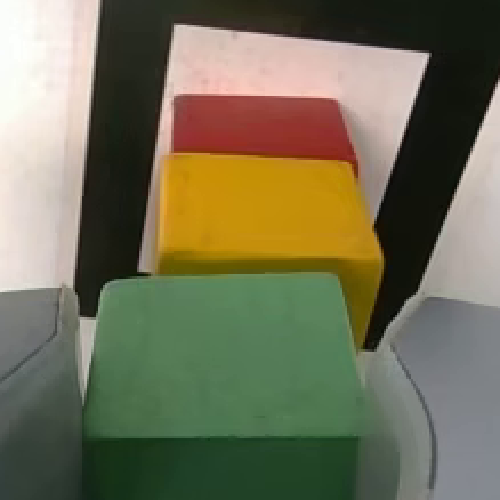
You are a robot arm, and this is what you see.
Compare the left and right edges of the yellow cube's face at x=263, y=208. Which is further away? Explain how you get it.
Normal (right, down, forward): [0.10, -0.84, -0.54]
Result: The right edge
